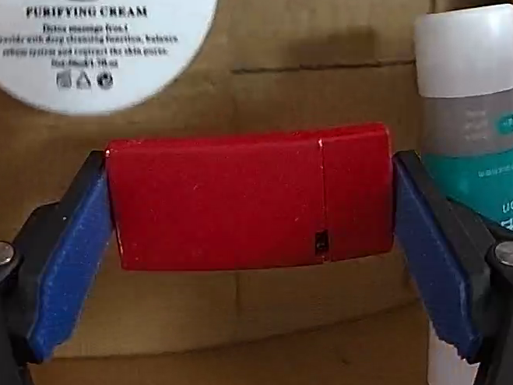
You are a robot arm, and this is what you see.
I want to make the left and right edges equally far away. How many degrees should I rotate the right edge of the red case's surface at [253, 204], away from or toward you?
0 degrees
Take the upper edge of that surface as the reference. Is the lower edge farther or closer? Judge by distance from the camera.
farther
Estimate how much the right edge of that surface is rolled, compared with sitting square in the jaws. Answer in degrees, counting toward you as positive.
1
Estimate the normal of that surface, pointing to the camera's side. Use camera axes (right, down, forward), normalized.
[0.01, 0.33, -0.95]
